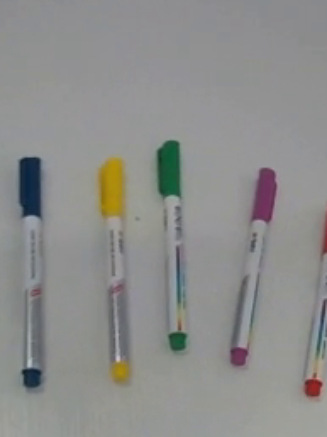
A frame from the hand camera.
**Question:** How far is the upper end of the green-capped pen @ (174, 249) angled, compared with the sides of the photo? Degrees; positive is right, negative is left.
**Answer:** -3

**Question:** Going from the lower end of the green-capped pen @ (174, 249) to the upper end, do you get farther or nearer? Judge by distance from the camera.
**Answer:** farther

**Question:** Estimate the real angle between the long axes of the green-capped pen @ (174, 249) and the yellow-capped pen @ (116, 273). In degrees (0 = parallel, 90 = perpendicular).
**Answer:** 2 degrees

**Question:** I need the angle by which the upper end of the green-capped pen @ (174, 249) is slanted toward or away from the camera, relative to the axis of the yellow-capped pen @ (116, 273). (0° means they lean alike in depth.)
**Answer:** away by 1 degree

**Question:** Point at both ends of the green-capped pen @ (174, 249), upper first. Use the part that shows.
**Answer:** (168, 141) and (180, 351)

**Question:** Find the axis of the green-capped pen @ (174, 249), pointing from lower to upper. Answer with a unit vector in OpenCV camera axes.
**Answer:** [-0.04, -0.84, 0.55]

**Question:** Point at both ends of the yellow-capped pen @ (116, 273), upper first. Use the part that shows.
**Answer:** (110, 158) and (121, 382)

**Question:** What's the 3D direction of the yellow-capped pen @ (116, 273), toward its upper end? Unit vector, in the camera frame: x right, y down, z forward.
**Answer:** [-0.06, -0.85, 0.53]

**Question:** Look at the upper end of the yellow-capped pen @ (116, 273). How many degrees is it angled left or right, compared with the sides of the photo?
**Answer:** left by 3 degrees

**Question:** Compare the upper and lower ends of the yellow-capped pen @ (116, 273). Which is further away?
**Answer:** upper

